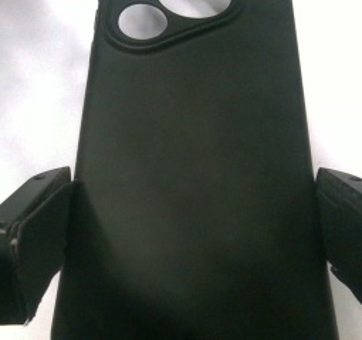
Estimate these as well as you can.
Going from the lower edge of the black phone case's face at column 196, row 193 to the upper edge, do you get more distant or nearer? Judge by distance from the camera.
more distant
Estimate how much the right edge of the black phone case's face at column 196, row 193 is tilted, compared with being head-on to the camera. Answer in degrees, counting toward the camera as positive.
-4
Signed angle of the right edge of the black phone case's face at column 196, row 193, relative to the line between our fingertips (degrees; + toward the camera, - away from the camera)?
3
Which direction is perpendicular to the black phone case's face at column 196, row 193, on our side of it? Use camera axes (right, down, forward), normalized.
x=0.01, y=-0.30, z=-0.96
